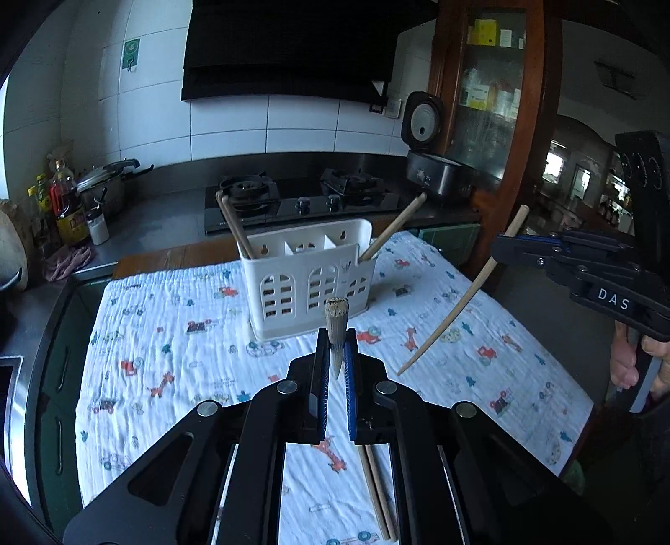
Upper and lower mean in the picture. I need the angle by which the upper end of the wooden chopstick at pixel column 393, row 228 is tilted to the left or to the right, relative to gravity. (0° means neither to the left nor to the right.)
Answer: 27° right
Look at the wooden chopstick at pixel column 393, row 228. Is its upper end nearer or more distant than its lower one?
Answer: nearer
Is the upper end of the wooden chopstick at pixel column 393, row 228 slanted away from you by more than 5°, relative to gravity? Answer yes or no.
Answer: no
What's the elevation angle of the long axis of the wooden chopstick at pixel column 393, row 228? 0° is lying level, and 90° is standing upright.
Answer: 61°
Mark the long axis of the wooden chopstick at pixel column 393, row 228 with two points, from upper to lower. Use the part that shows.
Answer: column 425, row 193 and column 360, row 262
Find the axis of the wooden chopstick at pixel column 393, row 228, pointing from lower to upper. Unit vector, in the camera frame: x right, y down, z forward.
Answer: x=0.44, y=-0.51, z=-0.74
